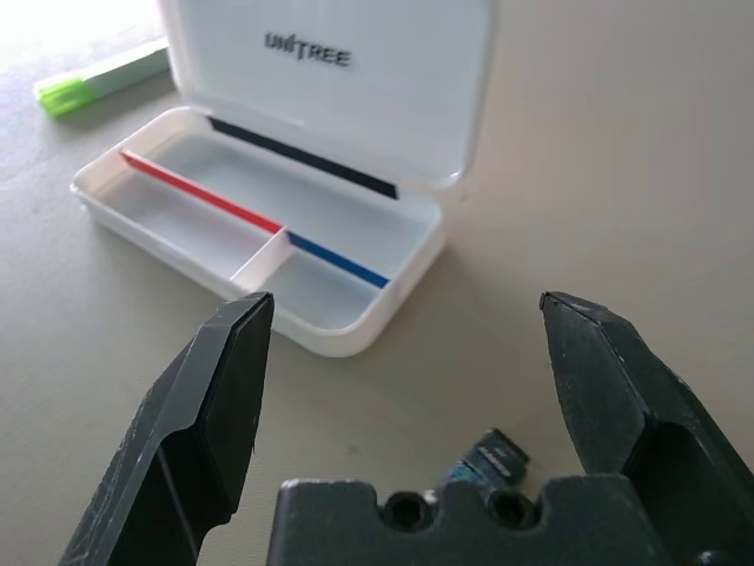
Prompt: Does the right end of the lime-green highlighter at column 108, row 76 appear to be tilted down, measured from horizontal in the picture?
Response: No.

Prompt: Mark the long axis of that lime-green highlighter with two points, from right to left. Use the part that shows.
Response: column 172, row 50 and column 40, row 104

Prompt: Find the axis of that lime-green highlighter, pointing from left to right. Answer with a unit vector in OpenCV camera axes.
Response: [0.79, -0.53, 0.32]

